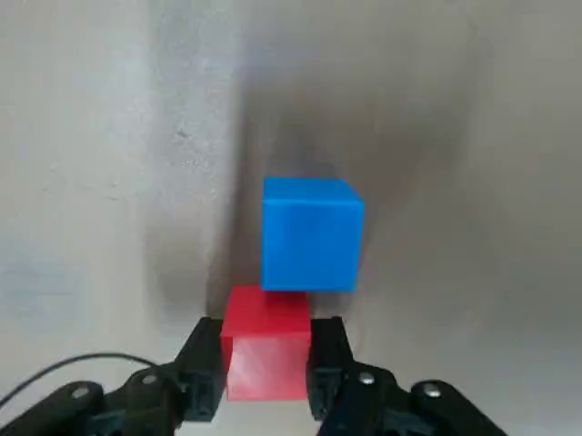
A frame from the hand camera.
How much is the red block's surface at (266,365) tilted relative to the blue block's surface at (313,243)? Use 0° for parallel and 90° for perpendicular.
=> 3°
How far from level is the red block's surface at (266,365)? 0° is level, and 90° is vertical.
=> 3°
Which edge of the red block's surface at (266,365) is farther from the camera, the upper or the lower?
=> the lower edge
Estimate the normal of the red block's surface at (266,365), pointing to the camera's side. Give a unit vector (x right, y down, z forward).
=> (0.03, 0.27, -0.96)
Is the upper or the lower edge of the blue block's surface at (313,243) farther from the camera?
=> the lower edge
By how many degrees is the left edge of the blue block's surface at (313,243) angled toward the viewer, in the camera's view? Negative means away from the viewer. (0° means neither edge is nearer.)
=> 7
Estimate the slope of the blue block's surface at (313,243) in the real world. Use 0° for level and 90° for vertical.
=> 0°
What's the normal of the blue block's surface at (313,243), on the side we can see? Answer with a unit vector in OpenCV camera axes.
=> (0.05, 0.32, -0.95)
